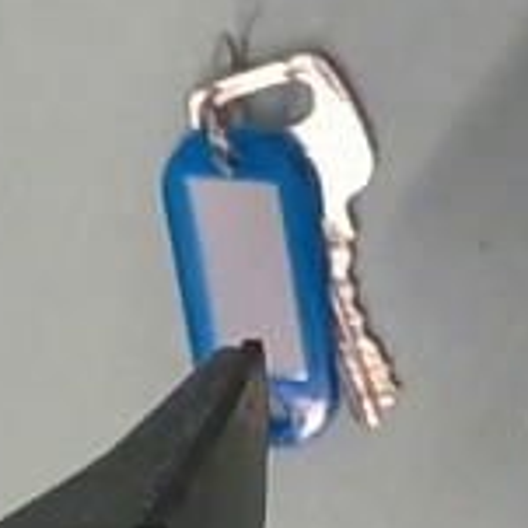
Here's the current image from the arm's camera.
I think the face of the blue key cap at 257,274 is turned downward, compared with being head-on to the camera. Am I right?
Yes.
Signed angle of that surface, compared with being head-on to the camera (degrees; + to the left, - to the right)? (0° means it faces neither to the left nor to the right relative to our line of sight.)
25
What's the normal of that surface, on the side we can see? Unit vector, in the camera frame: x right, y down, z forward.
(-0.39, 0.37, -0.84)
